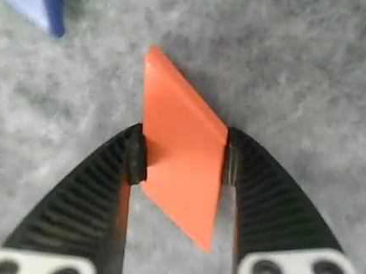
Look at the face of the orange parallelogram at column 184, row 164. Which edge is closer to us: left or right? The right edge
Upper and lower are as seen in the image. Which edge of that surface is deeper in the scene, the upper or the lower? The lower edge
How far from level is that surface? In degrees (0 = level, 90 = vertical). 12 degrees
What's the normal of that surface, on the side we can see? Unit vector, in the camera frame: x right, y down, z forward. (-0.26, 0.59, -0.76)
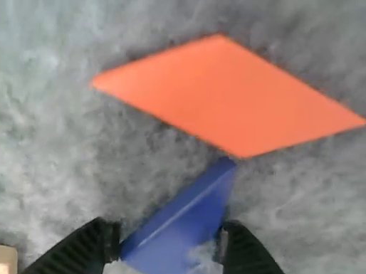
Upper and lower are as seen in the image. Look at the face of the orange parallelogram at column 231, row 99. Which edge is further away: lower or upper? The lower edge
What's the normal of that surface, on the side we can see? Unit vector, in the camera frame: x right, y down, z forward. (0.07, 0.47, -0.88)
